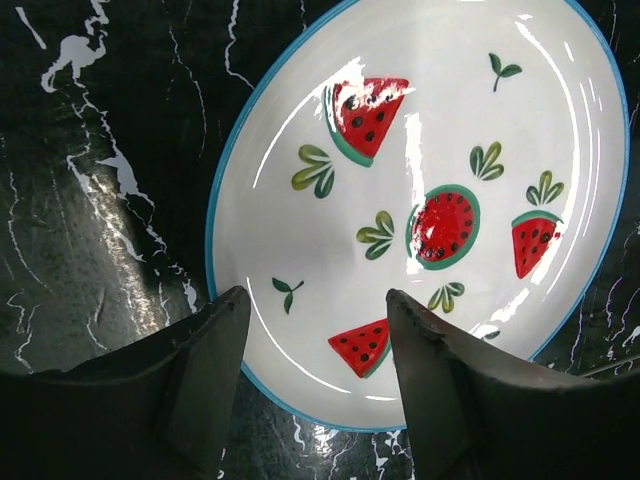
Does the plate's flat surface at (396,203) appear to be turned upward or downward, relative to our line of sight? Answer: down
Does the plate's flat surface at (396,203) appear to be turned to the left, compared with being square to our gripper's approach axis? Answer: no
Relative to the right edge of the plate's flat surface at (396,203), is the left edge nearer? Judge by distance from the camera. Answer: yes
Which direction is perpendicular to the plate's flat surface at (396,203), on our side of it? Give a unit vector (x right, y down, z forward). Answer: [0.31, 0.33, -0.89]
